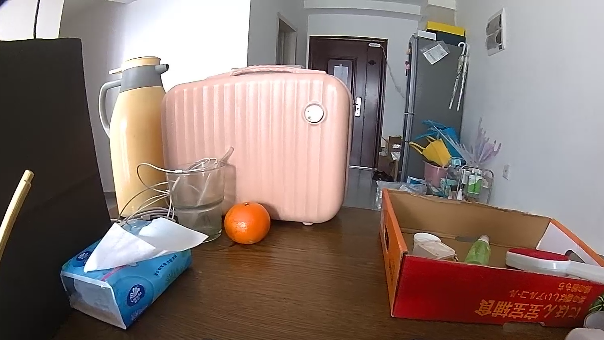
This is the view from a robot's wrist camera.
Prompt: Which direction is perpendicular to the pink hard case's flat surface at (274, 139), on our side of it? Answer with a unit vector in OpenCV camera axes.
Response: x=-0.17, y=0.21, z=-0.96

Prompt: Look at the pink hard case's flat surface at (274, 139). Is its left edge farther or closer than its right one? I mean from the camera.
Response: Farther.

